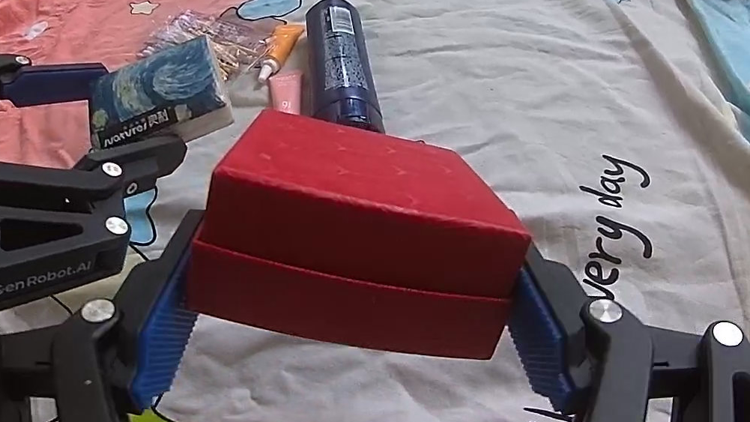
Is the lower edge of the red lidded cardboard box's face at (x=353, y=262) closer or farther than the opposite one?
farther
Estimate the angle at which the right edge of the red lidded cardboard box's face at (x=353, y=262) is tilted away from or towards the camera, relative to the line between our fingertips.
1° away
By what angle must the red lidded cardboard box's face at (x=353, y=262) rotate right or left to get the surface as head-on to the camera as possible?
turn it 2° left
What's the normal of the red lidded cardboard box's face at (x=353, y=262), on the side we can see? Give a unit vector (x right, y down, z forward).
[0.08, 0.34, -0.94]
